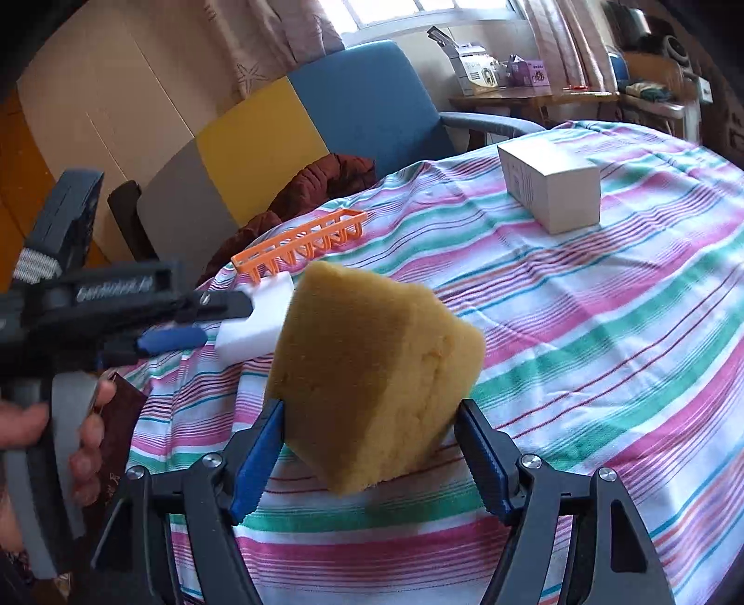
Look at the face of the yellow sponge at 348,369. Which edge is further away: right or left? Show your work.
Normal (right, down, forward): (-0.52, -0.14, -0.84)
Result: the left edge
